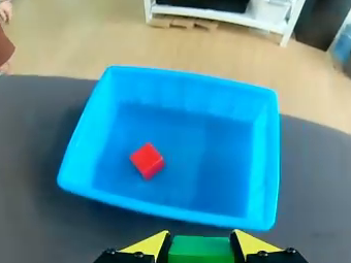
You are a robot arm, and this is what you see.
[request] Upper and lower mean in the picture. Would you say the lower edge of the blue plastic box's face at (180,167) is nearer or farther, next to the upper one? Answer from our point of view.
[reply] Nearer.
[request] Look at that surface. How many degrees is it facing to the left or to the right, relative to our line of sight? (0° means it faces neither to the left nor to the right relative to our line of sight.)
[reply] 2 degrees to the left.
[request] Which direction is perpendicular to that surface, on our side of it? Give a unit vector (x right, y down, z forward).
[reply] (-0.04, -0.50, -0.87)
